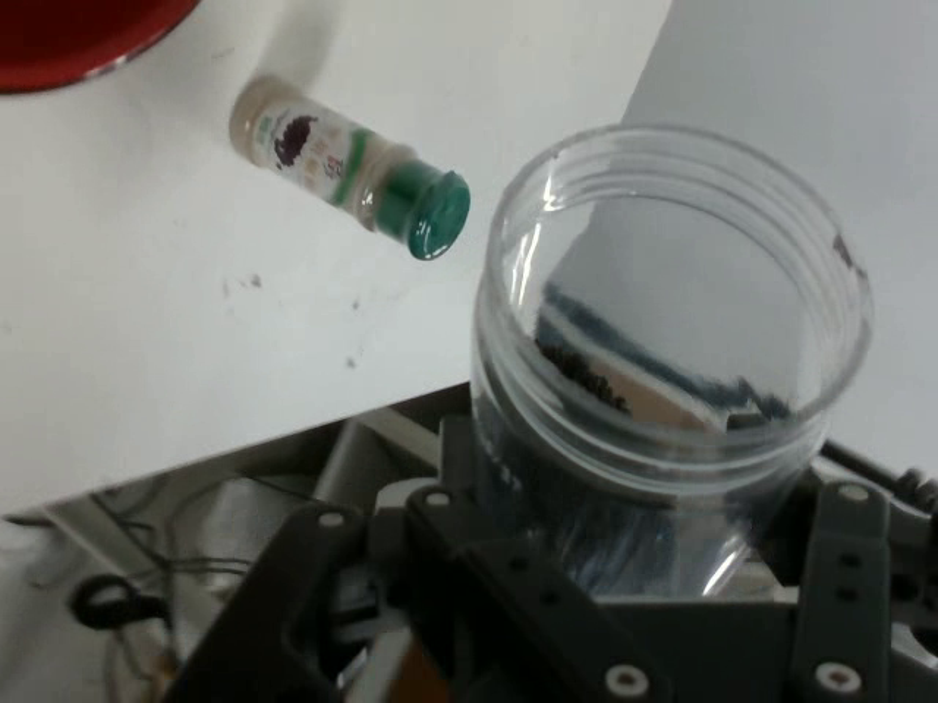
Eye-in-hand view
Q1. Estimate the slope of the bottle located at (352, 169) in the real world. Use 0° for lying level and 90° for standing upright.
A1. 87°

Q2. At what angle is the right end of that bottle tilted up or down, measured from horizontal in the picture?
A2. 31° down

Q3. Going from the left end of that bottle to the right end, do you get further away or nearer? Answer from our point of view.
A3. nearer

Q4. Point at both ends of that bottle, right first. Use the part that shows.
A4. (459, 232) and (238, 100)

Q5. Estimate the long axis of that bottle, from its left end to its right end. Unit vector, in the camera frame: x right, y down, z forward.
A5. x=0.79, y=0.51, z=-0.35

